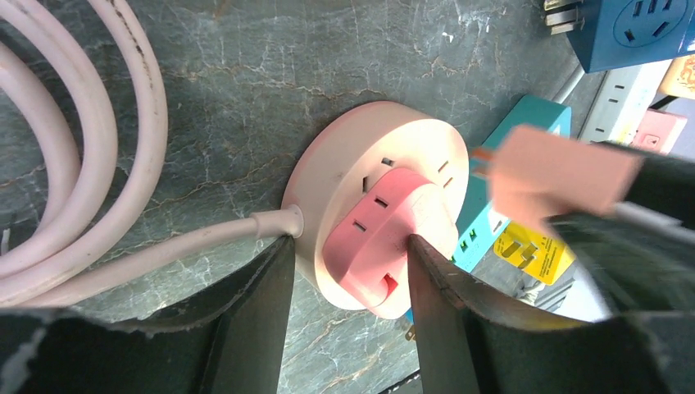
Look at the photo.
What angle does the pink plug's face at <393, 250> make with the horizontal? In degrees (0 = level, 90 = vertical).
5°.

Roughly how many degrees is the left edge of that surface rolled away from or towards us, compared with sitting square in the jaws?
Towards us by 35°.

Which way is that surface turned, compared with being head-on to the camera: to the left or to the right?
To the right.

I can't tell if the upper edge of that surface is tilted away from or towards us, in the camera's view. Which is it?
Towards us.

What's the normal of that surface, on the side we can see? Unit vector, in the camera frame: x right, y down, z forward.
x=0.57, y=0.38, z=-0.73

